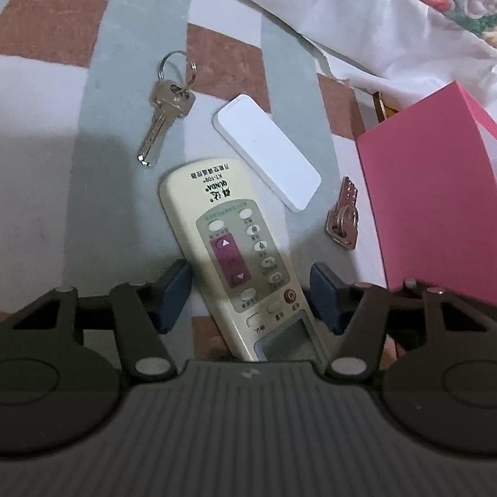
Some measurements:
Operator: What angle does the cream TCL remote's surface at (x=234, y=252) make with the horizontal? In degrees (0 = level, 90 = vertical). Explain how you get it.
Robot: Normal (right, down, forward): x=0.45, y=-0.19, z=-0.87
Up: x=0.54, y=-0.20, z=-0.82
Result: 6°.
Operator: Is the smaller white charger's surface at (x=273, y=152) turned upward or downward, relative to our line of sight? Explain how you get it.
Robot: Normal (right, down, forward): x=0.53, y=-0.15, z=-0.84
Result: Upward.
